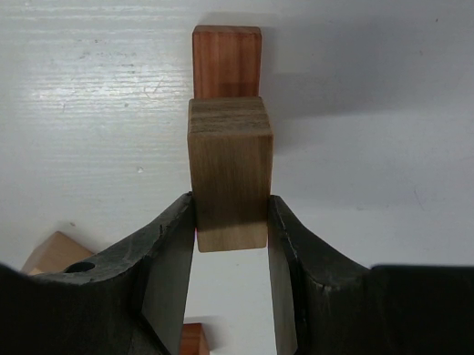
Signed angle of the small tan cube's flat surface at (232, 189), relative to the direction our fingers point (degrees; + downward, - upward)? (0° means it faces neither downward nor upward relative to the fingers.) -17
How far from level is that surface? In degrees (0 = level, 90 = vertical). 2°.
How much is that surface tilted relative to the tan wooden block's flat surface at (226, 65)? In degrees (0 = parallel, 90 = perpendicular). 3°.
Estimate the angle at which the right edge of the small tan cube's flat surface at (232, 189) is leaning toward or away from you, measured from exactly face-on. 2° away from me.
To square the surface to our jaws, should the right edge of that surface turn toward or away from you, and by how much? Turn it 4° toward me.
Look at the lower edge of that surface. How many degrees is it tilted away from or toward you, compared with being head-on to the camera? 37° away from me.
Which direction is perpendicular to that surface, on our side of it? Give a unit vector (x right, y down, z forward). x=0.04, y=0.58, z=-0.81
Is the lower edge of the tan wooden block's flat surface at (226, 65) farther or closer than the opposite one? Farther.
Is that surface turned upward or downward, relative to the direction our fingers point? Upward.
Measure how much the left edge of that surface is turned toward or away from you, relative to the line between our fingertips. 2° toward me.
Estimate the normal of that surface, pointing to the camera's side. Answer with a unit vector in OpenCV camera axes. x=0.01, y=0.54, z=-0.84
